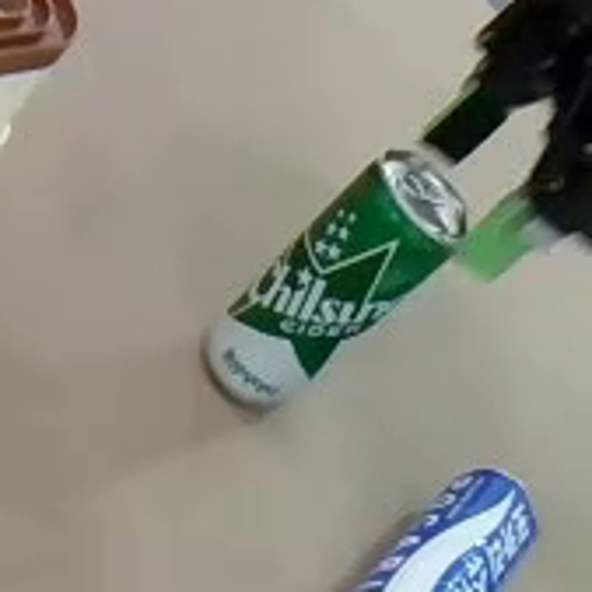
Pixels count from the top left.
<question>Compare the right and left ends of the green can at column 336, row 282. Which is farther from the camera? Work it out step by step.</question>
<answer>Ends: right column 449, row 176; left column 225, row 389
Axis, left to right (right, down, forward): [0.60, -0.59, -0.54]
Result: left</answer>
